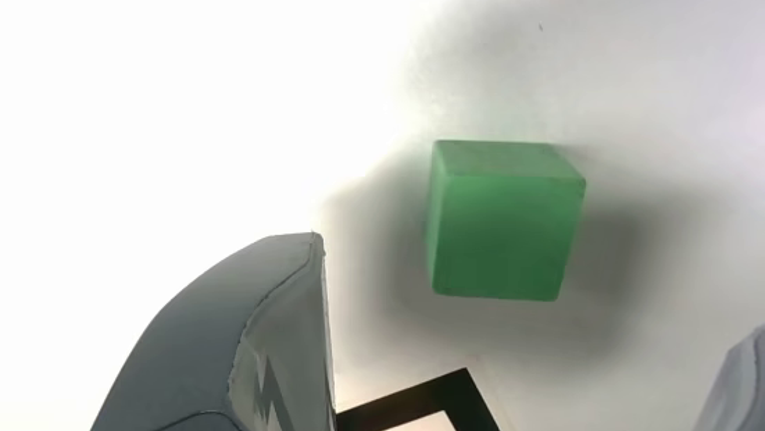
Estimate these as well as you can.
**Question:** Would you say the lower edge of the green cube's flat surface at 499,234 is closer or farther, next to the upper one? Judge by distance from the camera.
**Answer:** farther

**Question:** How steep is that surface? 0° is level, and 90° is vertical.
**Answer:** 1°

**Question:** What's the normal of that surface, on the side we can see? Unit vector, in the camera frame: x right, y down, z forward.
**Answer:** [-0.02, 0.35, -0.94]

